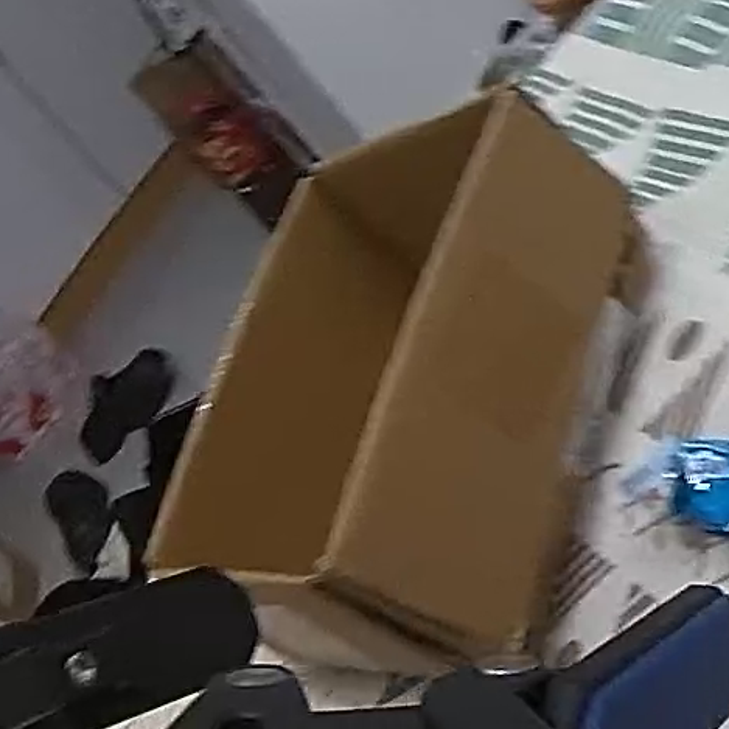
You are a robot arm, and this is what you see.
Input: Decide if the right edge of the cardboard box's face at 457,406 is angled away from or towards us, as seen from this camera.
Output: Away.
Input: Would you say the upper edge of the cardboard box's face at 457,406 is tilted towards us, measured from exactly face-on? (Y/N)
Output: N
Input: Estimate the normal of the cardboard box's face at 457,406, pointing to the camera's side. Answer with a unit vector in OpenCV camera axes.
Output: (0.46, -0.19, -0.86)
